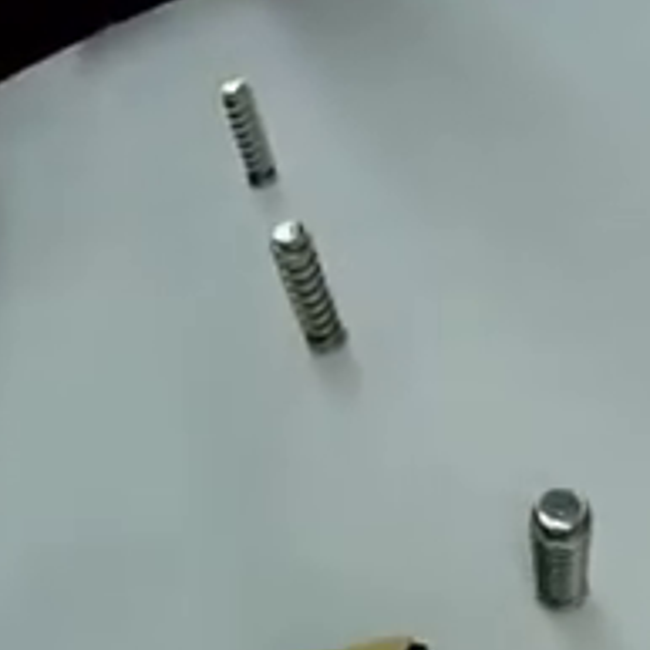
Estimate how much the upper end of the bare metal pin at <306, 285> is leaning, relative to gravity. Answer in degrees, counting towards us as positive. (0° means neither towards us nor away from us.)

-2

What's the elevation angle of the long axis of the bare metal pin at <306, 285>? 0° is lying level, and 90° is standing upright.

88 degrees

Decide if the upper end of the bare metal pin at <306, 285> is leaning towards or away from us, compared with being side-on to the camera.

towards us

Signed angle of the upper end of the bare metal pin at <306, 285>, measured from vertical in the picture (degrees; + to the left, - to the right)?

20

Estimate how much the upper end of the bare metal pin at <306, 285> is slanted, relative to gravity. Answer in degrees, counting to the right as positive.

0

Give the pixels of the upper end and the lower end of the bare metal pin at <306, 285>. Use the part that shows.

<283, 222> and <329, 348>

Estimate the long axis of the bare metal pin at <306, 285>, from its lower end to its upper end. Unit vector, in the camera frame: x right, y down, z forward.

(-0.25, -0.67, -0.70)

